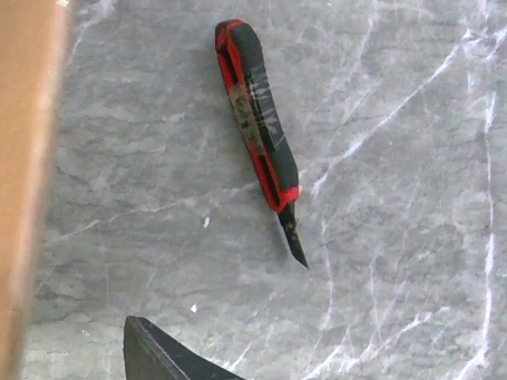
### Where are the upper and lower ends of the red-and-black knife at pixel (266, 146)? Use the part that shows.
(225, 20) and (304, 267)

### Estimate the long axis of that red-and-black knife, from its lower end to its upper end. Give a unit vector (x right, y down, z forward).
(-0.31, -0.95, -0.09)

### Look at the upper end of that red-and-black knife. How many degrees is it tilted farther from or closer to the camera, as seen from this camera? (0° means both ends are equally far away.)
1 deg closer to the camera

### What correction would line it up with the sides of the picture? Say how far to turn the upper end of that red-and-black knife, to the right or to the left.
turn it 18 deg to the right

